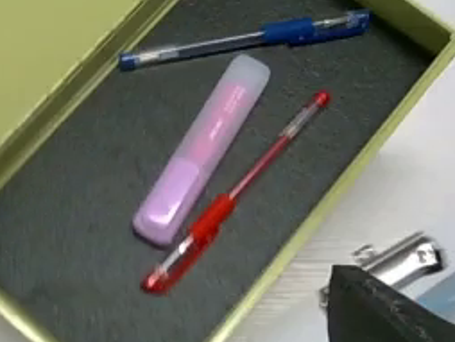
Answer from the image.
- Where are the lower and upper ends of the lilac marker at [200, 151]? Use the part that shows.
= [147, 240] and [256, 59]
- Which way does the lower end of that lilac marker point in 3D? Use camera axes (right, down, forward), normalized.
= x=-0.46, y=0.80, z=-0.39
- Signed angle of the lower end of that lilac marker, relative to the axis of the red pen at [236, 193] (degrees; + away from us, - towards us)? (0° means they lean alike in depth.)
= -4
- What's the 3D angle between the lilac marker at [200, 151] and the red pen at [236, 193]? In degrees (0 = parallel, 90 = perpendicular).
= 11 degrees
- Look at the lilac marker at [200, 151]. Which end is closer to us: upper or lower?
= the lower end
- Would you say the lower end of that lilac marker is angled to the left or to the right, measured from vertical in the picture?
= to the left
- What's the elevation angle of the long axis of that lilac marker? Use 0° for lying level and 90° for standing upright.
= 4 degrees
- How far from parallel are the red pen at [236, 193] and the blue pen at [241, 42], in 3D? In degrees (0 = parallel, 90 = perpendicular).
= 40 degrees
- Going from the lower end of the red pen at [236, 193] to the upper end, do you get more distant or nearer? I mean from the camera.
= more distant
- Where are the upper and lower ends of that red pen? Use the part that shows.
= [325, 91] and [148, 293]
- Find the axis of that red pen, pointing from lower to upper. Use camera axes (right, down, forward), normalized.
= x=0.62, y=-0.70, z=0.34
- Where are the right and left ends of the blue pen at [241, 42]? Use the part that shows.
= [370, 21] and [118, 62]
